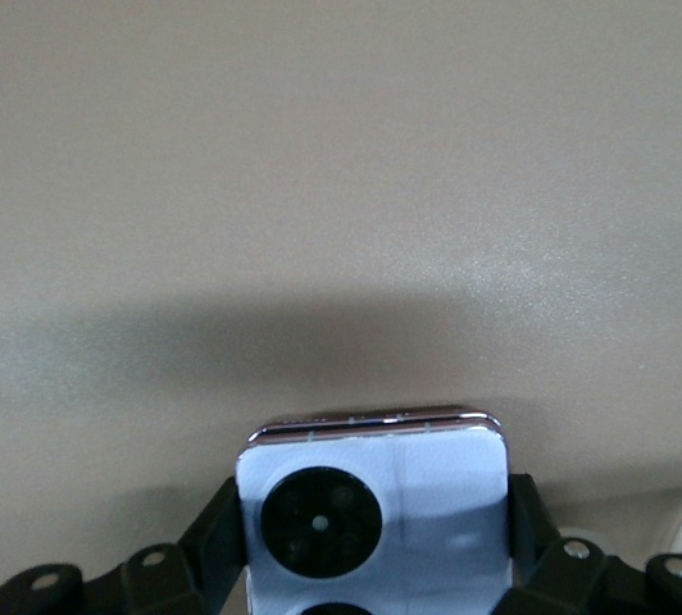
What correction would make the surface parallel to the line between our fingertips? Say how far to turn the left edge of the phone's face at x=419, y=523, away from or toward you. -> turn it away from me by 4 deg
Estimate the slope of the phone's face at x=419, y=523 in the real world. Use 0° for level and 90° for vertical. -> 7 deg
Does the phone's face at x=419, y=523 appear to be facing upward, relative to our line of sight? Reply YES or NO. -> NO
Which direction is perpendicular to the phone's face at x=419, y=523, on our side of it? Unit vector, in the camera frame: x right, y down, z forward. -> x=-0.06, y=0.08, z=-0.99
